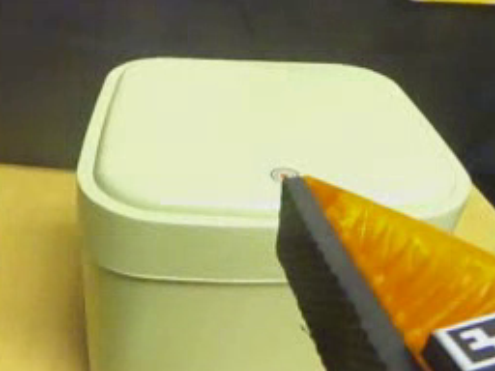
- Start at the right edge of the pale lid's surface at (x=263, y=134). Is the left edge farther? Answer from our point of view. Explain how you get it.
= Normal (right, down, forward): x=0.11, y=-0.79, z=-0.60
Result: Nope
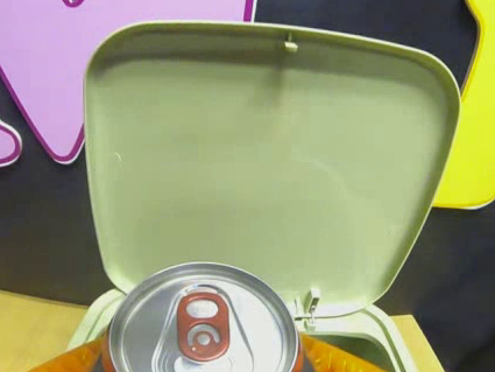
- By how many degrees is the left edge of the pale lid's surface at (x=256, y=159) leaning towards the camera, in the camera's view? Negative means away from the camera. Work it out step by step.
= Normal (right, down, forward): x=0.04, y=0.44, z=-0.90
Result: 4
